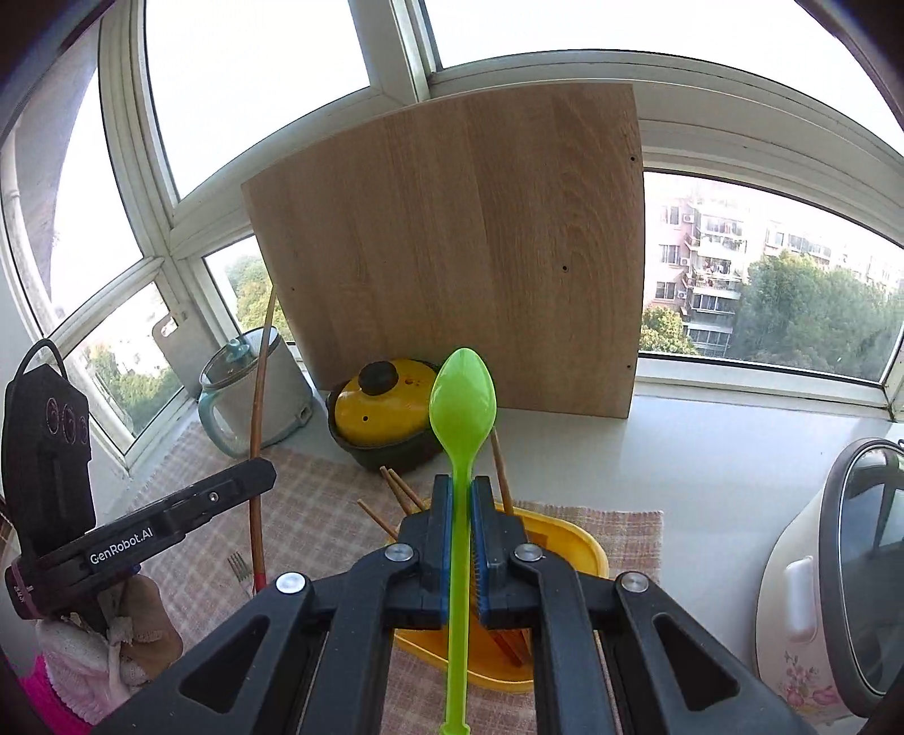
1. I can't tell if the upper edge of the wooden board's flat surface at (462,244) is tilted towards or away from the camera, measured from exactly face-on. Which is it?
towards the camera
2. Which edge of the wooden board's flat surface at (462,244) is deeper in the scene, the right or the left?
the left edge
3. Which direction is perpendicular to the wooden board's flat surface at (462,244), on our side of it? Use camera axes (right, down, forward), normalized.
[-0.35, 0.56, -0.75]
